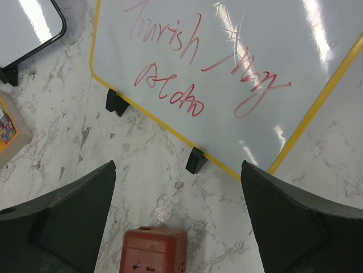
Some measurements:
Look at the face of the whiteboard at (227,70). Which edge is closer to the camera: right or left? right
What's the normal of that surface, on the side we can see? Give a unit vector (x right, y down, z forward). x=-0.57, y=0.24, z=-0.79
